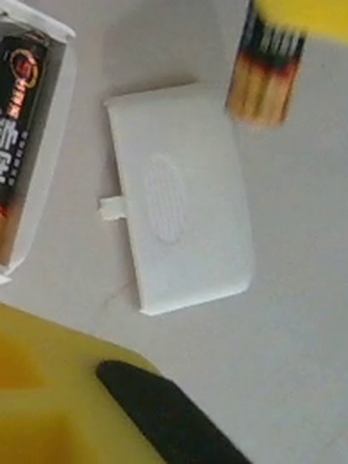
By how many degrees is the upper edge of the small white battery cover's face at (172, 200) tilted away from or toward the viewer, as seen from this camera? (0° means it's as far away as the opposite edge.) 3° toward
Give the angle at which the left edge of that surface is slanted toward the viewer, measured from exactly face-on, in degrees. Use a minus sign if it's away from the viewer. 44
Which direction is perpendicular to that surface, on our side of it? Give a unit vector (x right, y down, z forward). x=0.69, y=0.08, z=-0.72
